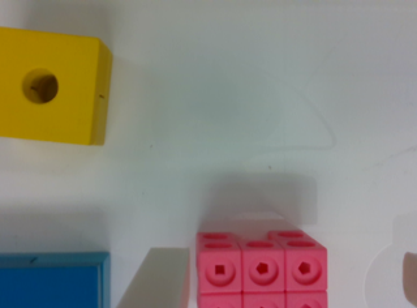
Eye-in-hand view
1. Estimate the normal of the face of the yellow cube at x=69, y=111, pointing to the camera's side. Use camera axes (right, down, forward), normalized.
x=0.04, y=0.01, z=-1.00
